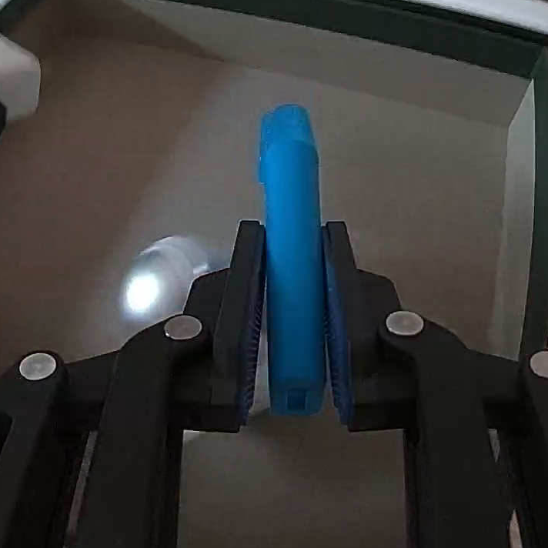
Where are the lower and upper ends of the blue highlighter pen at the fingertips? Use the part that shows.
(302, 416) and (285, 104)
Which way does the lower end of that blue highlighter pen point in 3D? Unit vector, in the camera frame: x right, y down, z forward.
(0.02, 0.89, -0.45)
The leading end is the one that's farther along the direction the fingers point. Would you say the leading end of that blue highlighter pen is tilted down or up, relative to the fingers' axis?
up
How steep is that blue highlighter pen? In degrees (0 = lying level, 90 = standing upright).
6°
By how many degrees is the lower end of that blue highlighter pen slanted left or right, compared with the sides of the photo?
3° right
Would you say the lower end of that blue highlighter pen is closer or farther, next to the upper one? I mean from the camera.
closer
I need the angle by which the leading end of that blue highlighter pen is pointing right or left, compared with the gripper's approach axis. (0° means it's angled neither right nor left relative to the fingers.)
3° left
